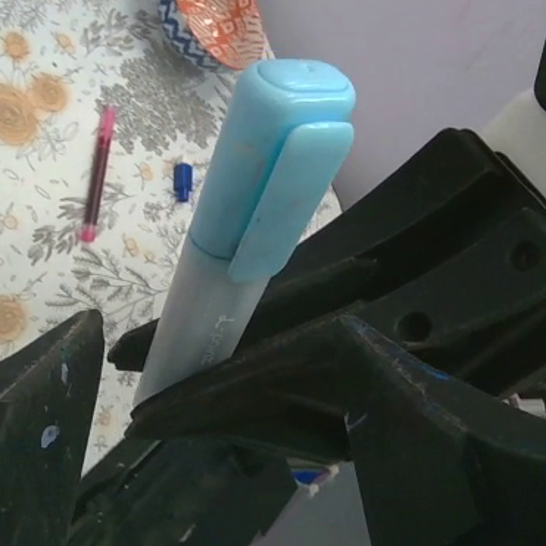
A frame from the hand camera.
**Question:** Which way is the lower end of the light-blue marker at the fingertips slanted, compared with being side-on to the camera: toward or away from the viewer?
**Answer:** away from the viewer

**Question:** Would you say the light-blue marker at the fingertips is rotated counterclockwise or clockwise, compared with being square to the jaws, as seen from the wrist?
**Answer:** clockwise

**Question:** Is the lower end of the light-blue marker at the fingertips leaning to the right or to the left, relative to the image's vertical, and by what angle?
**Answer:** to the left by 26 deg

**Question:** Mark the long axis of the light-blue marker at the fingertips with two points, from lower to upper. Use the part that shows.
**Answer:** column 153, row 409 and column 324, row 62

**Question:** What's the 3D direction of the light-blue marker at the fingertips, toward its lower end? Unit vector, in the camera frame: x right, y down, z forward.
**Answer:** x=-0.37, y=0.63, z=0.68

